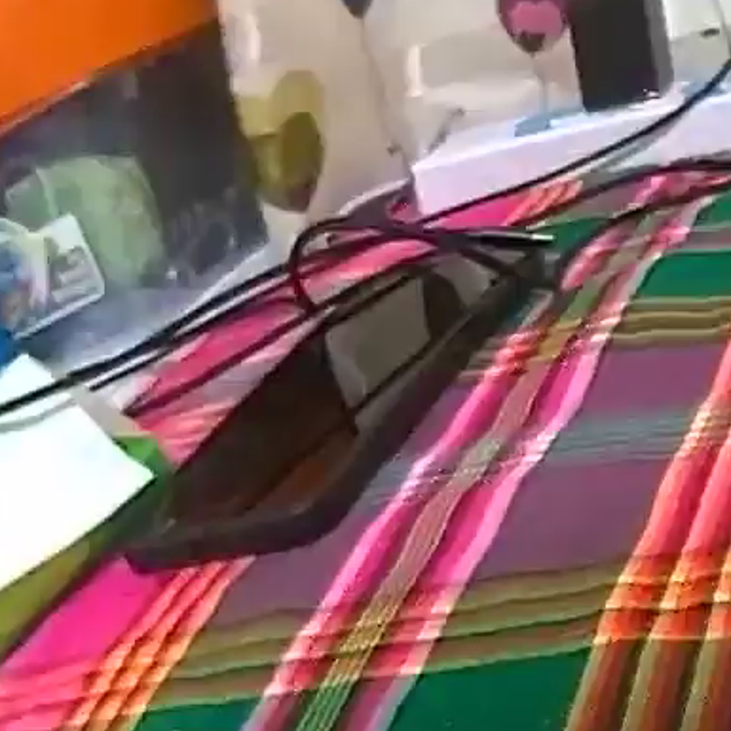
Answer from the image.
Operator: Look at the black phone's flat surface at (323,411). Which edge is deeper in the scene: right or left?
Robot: The left edge.
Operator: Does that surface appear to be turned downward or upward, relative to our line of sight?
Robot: Upward.
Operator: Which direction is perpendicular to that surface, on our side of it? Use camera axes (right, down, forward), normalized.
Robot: (-0.36, -0.88, -0.31)
